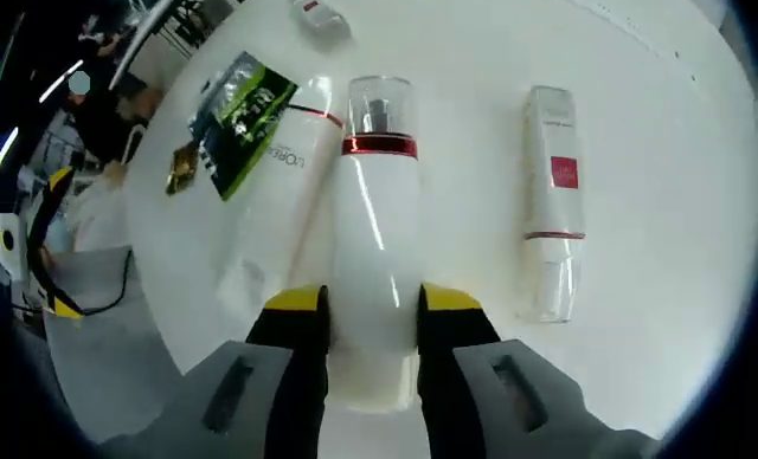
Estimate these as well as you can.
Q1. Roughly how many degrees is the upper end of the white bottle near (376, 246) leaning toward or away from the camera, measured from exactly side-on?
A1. away by 3 degrees

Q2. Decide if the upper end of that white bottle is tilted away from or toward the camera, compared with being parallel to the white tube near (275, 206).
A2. away

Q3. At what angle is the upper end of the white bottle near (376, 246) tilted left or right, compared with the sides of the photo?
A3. right by 1 degree

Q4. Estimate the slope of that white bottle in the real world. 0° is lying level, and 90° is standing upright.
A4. 1 degree

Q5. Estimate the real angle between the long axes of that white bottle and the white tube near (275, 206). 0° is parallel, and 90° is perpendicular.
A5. 26 degrees

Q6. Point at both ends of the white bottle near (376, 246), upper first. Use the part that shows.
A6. (380, 77) and (372, 411)

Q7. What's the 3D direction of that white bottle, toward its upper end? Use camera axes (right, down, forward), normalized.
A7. [0.02, -0.99, 0.10]

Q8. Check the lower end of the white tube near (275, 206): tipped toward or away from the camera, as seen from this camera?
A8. away

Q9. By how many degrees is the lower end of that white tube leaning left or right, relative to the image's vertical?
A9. left by 20 degrees

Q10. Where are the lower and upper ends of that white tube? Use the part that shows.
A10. (236, 337) and (330, 80)

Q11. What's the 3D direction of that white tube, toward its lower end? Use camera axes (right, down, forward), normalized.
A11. [-0.39, 0.91, 0.14]

